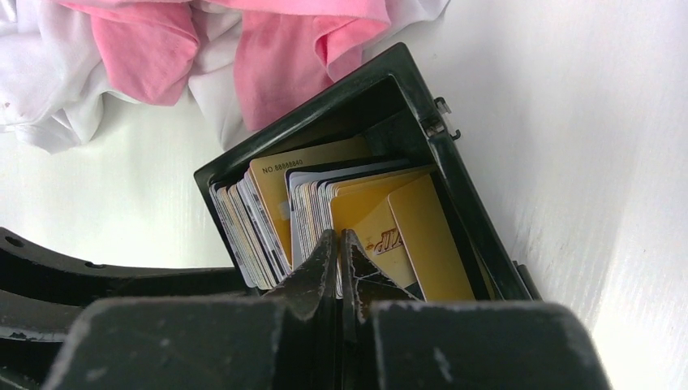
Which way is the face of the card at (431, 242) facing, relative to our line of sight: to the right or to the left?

Right.

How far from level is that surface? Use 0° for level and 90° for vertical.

55°.

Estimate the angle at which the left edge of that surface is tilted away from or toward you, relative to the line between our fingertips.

32° toward.

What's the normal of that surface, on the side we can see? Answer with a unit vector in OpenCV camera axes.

(0.53, -0.19, -0.83)

